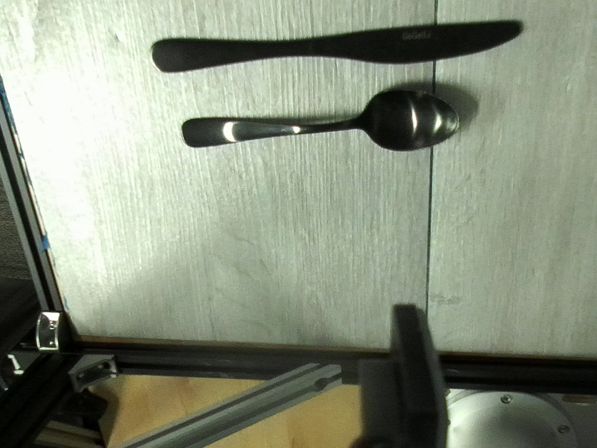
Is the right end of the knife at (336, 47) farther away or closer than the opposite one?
Closer
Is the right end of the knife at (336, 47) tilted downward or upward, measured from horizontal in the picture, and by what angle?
3° up
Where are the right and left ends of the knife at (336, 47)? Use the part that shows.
(521, 38) and (152, 55)
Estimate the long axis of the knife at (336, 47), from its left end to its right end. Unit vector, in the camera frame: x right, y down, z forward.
[0.97, -0.01, -0.23]
